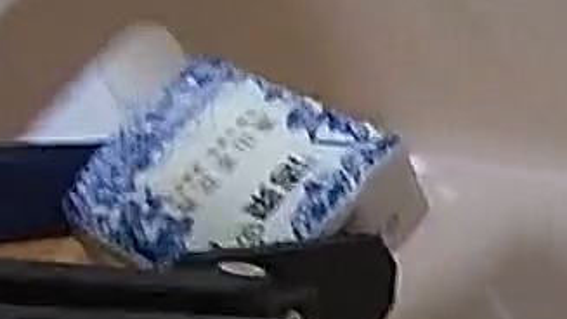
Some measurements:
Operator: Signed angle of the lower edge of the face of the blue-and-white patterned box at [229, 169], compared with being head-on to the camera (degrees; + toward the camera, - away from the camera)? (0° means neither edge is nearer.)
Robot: 48
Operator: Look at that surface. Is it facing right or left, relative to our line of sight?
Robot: Left
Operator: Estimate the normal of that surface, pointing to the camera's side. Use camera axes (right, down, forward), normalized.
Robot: [-0.28, -0.72, -0.64]
